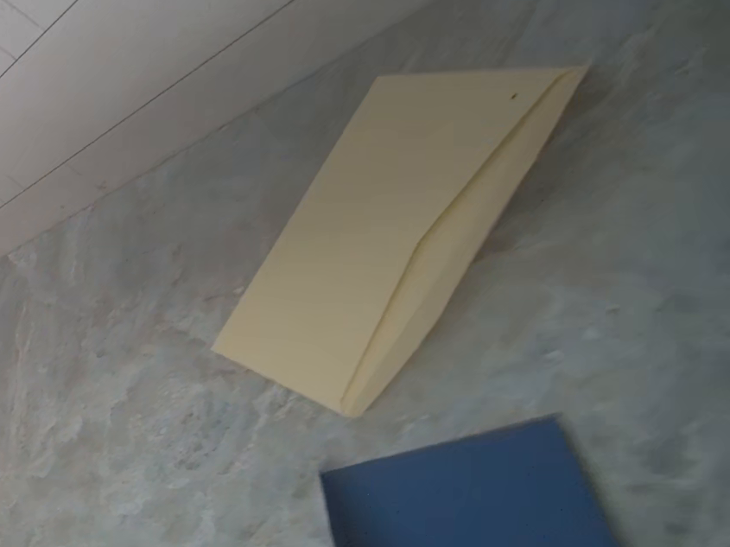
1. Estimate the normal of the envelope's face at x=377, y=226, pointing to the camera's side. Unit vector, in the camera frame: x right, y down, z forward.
[-0.43, -0.41, -0.80]
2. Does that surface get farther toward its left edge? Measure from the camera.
Yes
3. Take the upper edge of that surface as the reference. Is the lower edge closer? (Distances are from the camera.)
Yes
